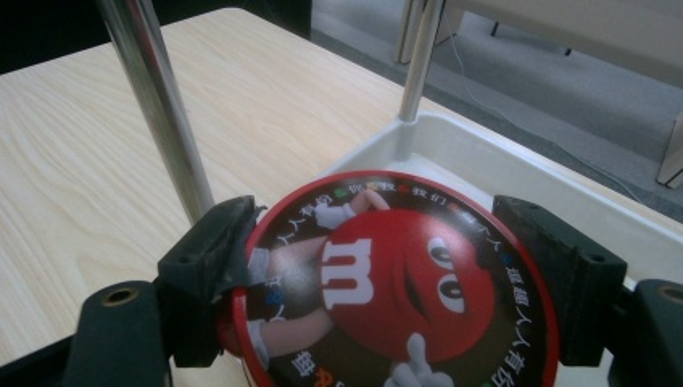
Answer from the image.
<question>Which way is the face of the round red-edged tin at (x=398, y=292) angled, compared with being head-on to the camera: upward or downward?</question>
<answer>Up</answer>
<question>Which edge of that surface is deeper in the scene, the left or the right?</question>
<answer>Right</answer>
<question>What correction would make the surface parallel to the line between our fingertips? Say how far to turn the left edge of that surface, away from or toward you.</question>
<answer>Turn it 4 degrees away from me</answer>
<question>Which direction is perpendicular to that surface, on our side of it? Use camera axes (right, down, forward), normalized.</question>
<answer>[0.07, -0.62, -0.78]</answer>
